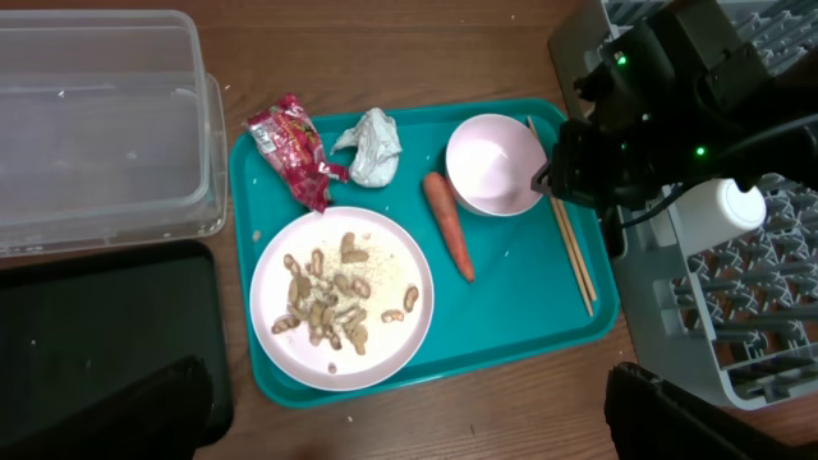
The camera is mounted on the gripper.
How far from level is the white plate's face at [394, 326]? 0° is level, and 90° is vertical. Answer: 3°
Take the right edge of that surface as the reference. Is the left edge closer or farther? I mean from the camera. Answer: closer
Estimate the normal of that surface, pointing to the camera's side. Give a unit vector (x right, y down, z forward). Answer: [0.18, -0.18, -0.97]
